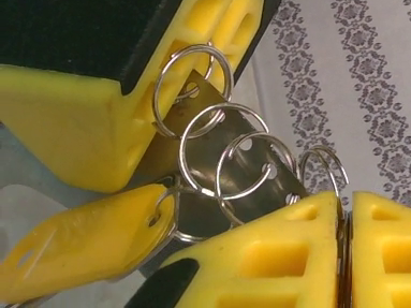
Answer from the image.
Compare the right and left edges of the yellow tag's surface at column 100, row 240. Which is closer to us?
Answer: right
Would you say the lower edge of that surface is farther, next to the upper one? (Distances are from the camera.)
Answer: no
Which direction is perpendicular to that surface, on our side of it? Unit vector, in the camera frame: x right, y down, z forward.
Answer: (-0.51, -0.34, -0.79)
